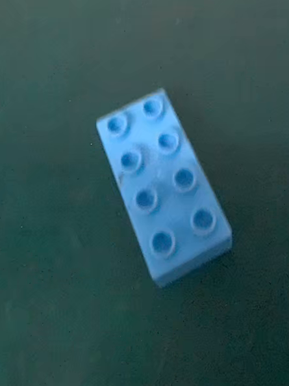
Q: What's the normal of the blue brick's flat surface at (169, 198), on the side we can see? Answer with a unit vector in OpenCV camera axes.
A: (-0.16, -0.30, -0.94)
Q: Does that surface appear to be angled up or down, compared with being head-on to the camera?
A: up
